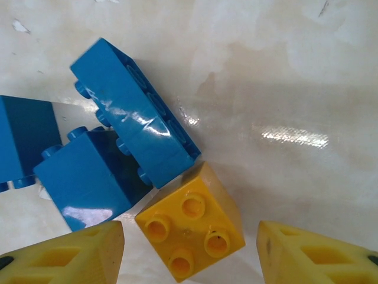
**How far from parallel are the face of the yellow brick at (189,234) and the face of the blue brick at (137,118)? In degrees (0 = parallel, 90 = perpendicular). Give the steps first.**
Normal (right, down, forward): (-0.10, 0.10, -0.99)
Other normal: (-0.13, 0.12, -0.98)
Result: 2°.

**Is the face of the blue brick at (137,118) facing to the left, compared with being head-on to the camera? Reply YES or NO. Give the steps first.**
Normal (right, down, forward): (-0.13, 0.12, -0.98)
Result: YES

